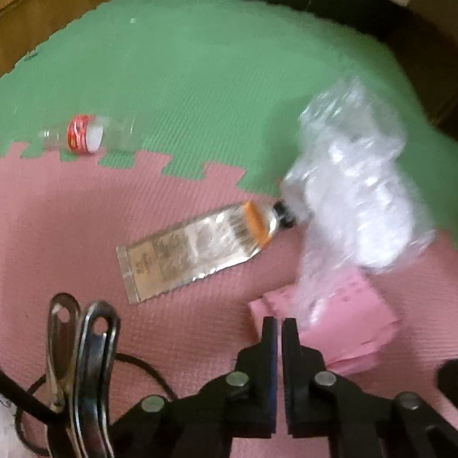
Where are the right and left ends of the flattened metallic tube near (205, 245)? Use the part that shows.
(291, 208) and (121, 283)

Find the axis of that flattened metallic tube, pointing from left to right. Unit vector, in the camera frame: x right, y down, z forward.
x=0.90, y=-0.38, z=0.20

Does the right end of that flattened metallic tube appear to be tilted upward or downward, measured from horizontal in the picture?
upward

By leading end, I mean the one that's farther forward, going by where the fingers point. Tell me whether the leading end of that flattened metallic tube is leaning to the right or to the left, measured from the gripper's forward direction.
to the right

